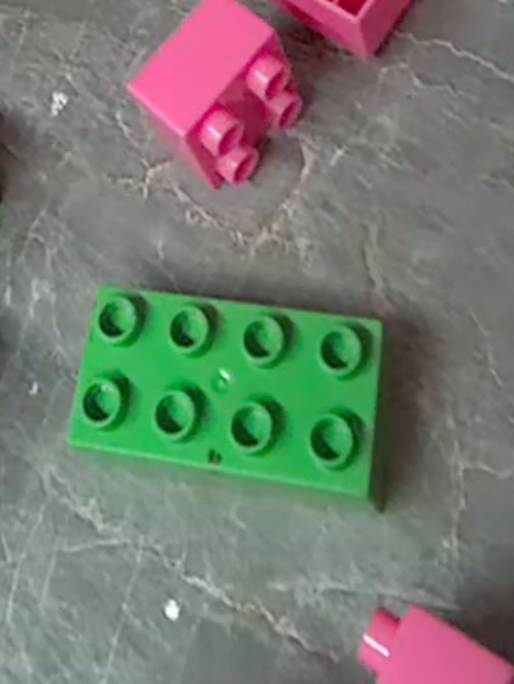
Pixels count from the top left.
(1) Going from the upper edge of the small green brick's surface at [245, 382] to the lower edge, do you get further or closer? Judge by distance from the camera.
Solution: Closer.
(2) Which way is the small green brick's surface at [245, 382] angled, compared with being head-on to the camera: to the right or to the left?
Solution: To the left.
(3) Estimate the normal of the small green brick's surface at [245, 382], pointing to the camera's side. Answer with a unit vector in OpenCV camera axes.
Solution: x=-0.21, y=-0.28, z=-0.94
